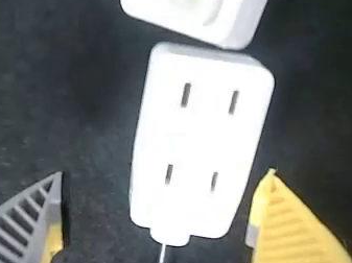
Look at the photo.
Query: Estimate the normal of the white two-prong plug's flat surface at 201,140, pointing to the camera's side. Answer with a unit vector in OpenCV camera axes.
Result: (0.06, 0.31, -0.95)
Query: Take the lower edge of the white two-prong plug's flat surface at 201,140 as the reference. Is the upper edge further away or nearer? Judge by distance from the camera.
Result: nearer
